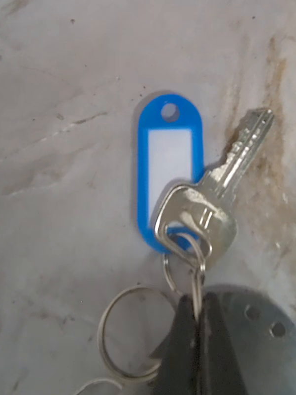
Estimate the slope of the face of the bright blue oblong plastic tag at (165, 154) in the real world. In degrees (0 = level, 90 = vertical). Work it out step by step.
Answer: Normal (right, down, forward): [-0.21, 0.02, -0.98]
Up: [-0.28, 0.02, -0.96]
Result: 4°.
